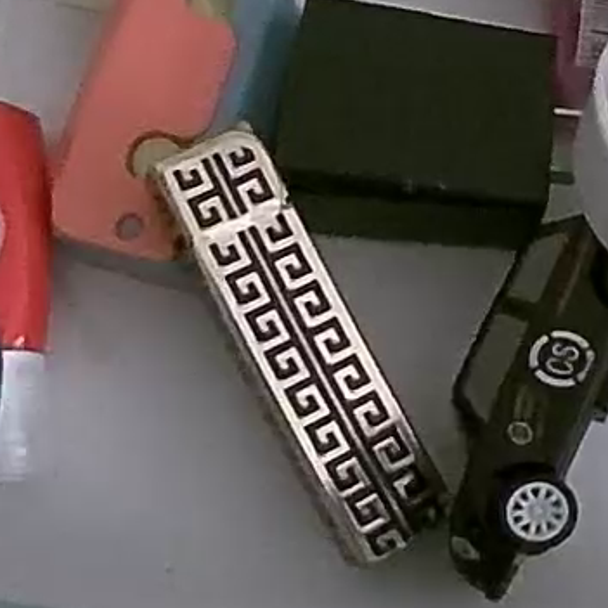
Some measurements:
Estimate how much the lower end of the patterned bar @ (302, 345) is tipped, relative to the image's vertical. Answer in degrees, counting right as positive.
26
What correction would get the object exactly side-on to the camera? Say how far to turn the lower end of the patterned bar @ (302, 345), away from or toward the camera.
turn it 3 deg toward the camera
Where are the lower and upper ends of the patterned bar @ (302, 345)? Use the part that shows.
(405, 546) and (206, 139)
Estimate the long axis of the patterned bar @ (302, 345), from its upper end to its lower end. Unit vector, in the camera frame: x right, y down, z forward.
[0.42, 0.91, 0.01]
